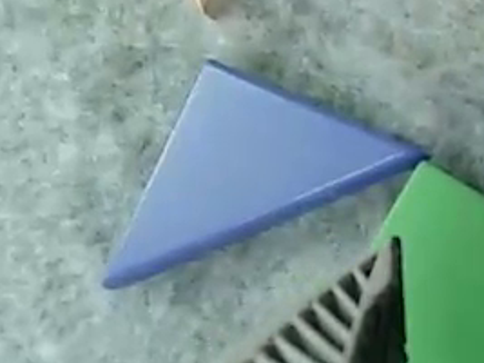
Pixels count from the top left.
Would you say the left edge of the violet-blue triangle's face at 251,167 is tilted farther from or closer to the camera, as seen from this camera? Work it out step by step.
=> Normal (right, down, forward): [-0.52, -0.14, -0.84]
Result: farther from the camera
